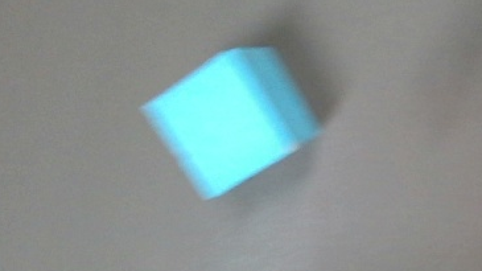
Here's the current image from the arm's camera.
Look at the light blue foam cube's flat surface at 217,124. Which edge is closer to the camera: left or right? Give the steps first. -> Normal (right, down, forward): [-0.35, 0.19, -0.92]
Result: right
